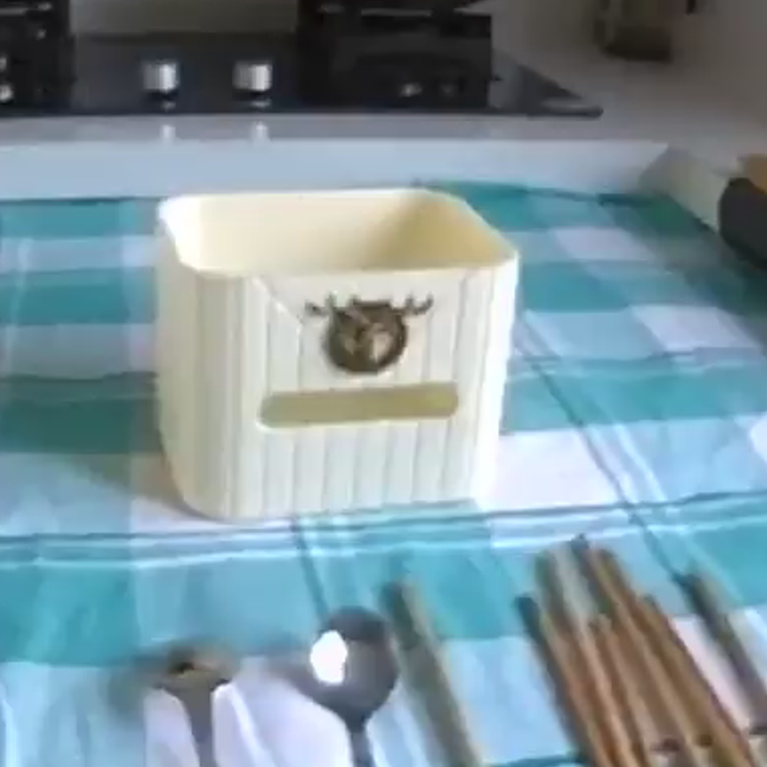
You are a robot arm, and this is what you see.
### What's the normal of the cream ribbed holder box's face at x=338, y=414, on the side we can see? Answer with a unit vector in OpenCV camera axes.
[0.24, 0.43, -0.87]

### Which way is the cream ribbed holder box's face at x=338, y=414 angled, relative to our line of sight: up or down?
Down.

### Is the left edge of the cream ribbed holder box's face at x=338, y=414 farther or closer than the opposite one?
Closer.

